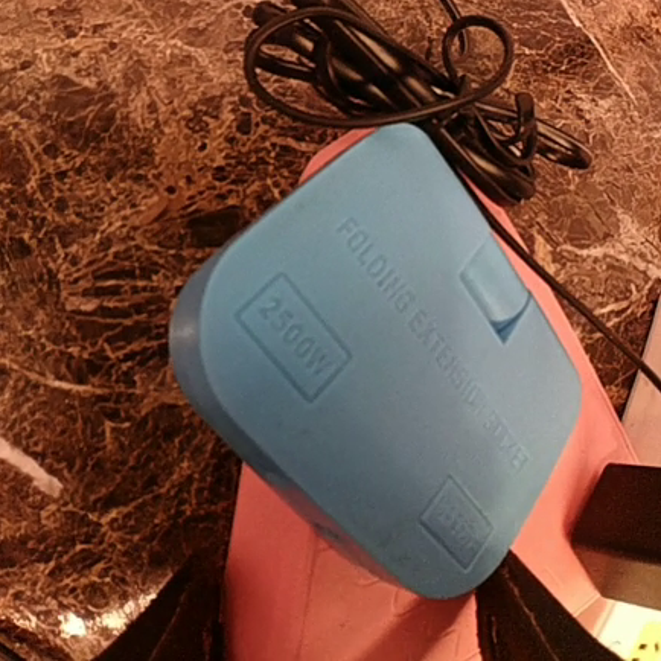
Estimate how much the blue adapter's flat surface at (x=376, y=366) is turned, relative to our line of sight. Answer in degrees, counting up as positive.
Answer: 2
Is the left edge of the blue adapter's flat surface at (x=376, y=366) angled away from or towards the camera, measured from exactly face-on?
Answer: towards the camera
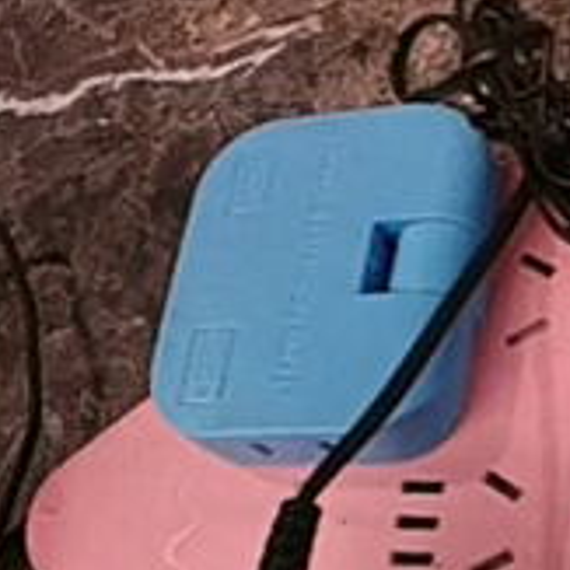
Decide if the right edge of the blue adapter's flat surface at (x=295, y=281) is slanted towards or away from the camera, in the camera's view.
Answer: towards the camera
